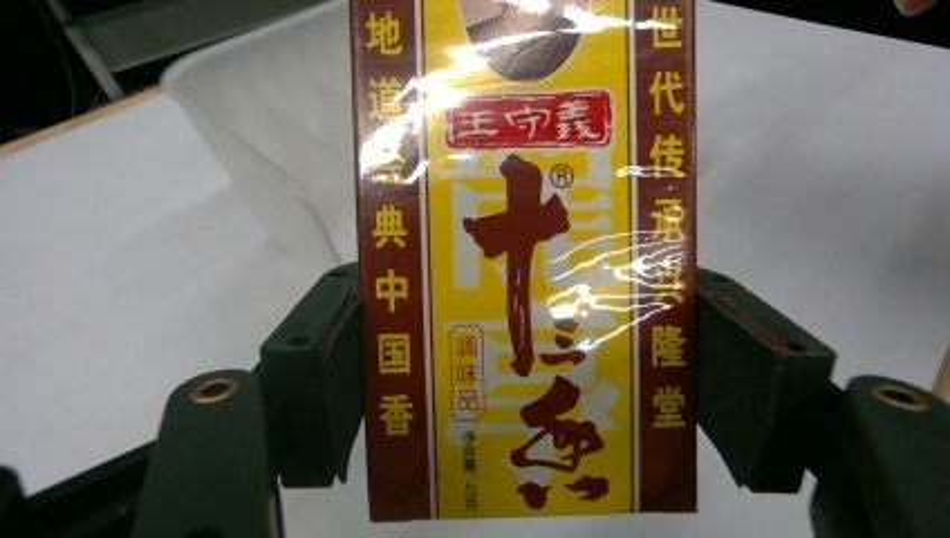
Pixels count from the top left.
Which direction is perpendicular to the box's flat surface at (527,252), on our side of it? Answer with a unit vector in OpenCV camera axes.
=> (0.01, 0.04, -1.00)
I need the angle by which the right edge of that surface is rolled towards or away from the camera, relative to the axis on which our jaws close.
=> 1 degree away.
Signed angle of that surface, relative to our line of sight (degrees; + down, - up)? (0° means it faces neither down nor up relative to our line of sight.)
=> 1
